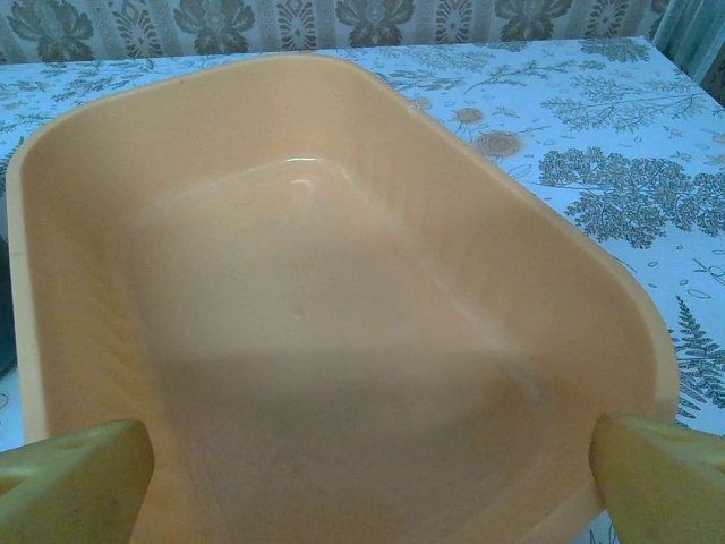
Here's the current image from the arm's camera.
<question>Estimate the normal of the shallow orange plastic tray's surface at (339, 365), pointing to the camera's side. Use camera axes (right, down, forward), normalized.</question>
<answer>(-0.03, -0.64, -0.77)</answer>
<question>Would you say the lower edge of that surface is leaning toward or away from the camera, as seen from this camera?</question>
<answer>toward the camera</answer>
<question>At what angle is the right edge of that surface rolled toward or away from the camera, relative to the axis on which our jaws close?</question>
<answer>1° toward the camera</answer>
